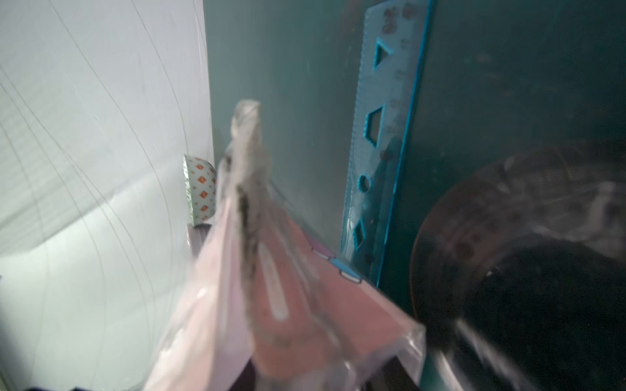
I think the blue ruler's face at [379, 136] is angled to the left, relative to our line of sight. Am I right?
Yes
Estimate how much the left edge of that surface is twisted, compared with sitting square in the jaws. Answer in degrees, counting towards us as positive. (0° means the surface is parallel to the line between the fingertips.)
-55
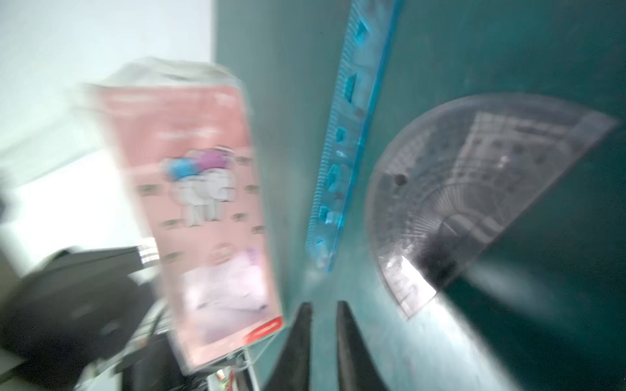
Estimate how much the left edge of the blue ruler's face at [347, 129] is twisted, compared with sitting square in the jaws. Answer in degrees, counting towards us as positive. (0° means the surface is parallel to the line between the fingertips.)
-54
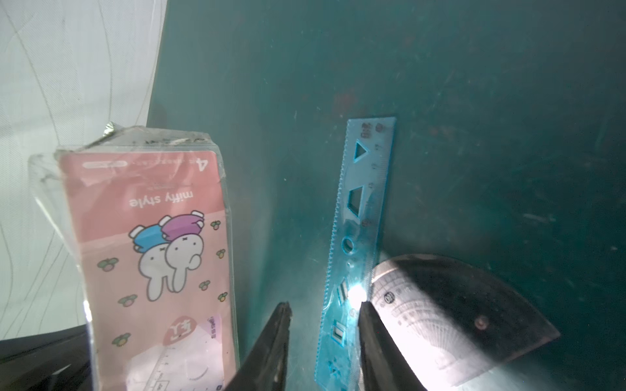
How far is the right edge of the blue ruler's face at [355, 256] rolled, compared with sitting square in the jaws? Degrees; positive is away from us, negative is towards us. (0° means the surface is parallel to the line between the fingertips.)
-38
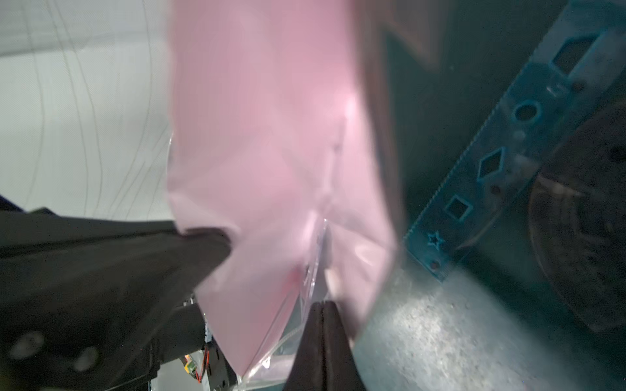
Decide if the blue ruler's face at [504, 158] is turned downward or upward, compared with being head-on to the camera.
Up
